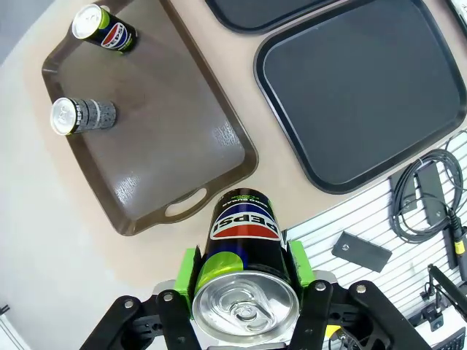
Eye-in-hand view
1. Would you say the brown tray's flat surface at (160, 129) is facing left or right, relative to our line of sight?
left
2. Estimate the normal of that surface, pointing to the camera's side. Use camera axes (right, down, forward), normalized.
[-0.12, 0.21, -0.97]
